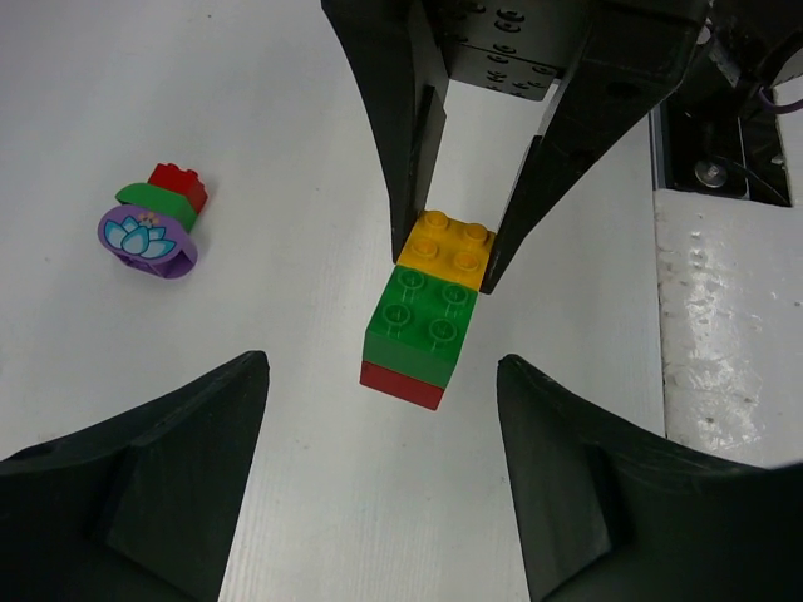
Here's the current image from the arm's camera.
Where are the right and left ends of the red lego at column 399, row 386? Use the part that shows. column 440, row 401 and column 358, row 371
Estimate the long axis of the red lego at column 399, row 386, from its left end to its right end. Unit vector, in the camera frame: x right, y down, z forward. x=0.94, y=0.32, z=-0.11
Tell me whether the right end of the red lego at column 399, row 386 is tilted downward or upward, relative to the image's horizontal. down
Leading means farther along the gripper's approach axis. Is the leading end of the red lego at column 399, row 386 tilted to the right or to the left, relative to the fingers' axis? left
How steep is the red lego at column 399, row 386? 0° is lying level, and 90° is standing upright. 4 degrees
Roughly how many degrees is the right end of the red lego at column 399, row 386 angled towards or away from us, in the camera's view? 3 degrees towards
